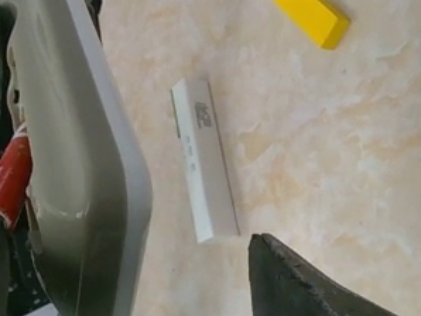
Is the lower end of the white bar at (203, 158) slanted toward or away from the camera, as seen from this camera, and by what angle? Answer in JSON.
{"direction": "toward", "degrees": 20}
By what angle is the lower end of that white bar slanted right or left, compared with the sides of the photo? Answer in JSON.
{"direction": "right", "degrees": 12}
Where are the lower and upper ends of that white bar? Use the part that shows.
(219, 239) and (186, 78)
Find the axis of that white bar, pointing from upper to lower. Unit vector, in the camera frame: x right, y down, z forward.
[0.19, 0.92, -0.33]
